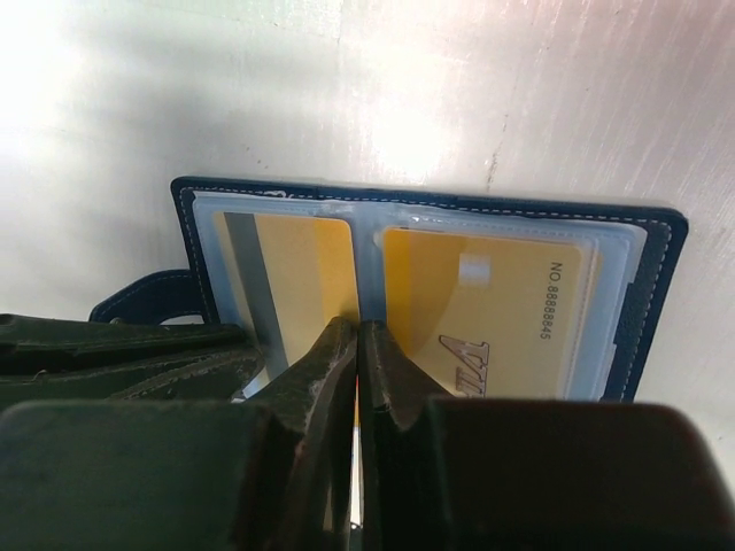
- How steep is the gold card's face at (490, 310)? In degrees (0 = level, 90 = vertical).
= 2°
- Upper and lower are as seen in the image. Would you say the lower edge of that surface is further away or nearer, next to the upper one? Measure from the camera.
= further away
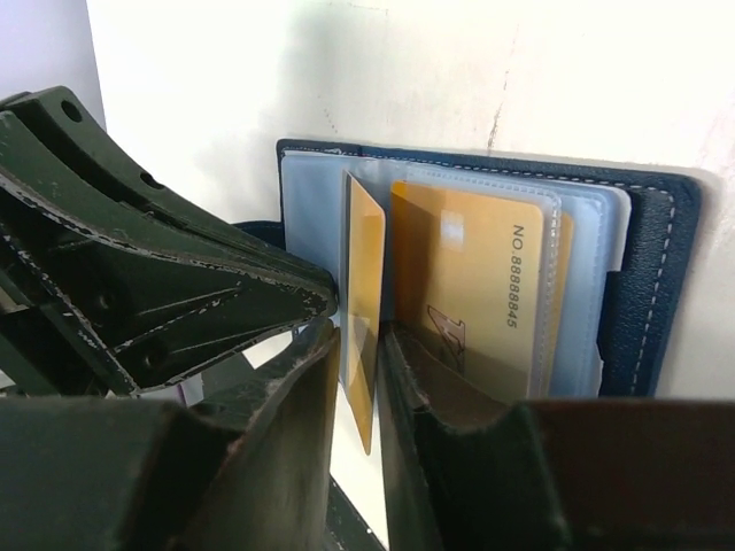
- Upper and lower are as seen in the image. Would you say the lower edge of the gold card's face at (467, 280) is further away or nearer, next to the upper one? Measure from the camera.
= further away
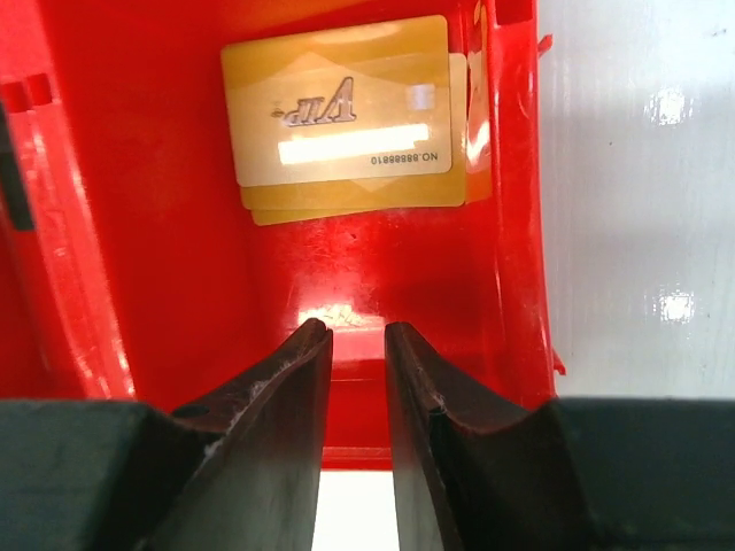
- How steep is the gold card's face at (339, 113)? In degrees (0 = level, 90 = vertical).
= 4°
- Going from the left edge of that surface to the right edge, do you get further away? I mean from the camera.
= no
